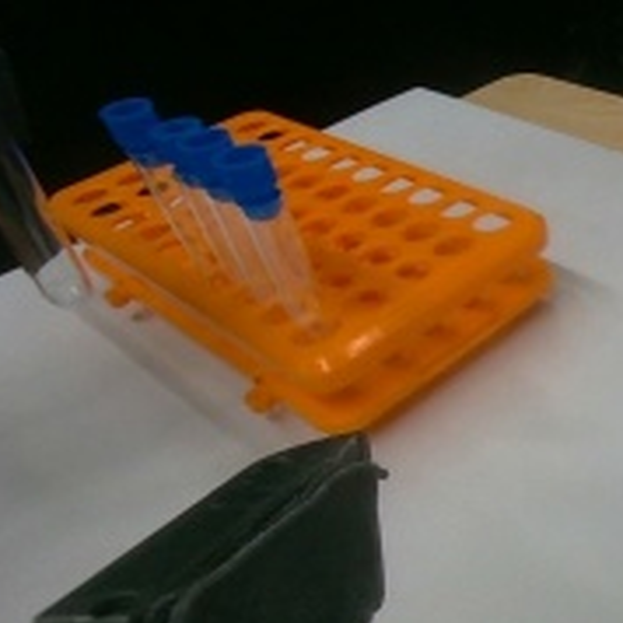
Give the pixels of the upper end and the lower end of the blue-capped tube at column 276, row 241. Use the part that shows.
column 237, row 145 and column 313, row 330

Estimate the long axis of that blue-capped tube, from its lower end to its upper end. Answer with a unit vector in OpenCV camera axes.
[-0.27, -0.76, -0.60]

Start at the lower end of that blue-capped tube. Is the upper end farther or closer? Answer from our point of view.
Closer.

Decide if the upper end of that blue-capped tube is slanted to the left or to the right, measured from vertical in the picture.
Left.

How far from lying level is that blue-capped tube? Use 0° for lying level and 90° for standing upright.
83°.

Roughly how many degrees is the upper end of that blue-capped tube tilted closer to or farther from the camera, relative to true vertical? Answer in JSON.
{"direction": "closer", "degrees": 6}

